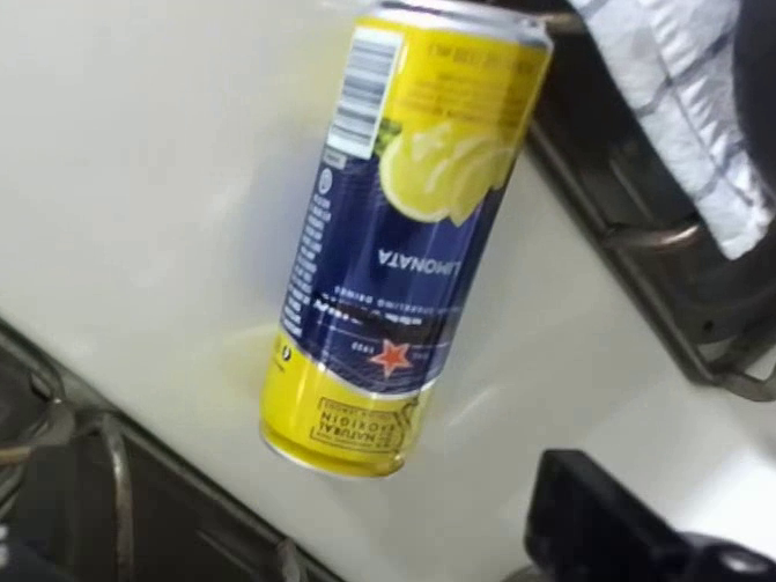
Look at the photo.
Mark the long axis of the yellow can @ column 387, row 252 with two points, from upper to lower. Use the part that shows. column 466, row 1 and column 320, row 470
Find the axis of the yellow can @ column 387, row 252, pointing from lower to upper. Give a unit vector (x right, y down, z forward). x=0.27, y=-0.93, z=-0.24
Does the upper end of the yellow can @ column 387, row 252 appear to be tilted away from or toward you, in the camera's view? Toward.
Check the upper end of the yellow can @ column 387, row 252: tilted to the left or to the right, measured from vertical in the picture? Right.
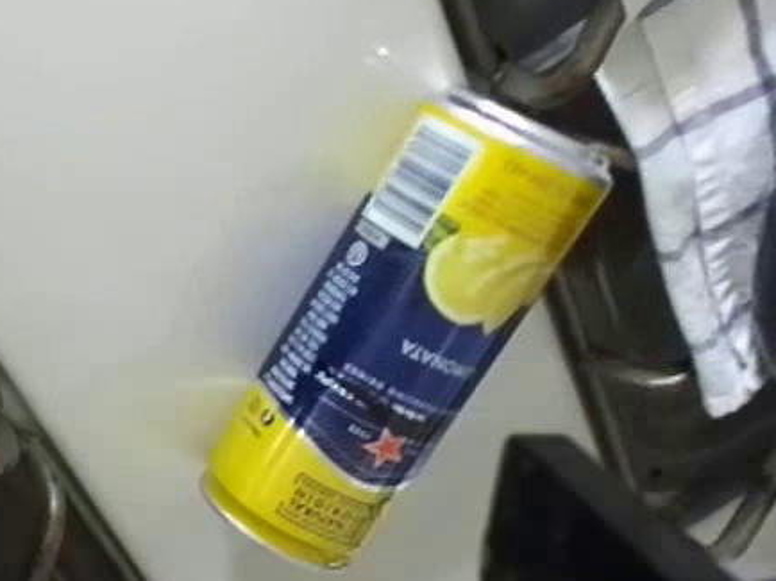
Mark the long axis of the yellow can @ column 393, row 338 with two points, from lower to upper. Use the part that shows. column 258, row 544 and column 539, row 116
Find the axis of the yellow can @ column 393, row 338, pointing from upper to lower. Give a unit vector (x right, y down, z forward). x=-0.51, y=0.85, z=0.15
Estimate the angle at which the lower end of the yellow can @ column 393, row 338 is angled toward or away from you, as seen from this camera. Away by 11 degrees.
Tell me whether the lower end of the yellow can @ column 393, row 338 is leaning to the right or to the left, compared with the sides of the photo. Left.
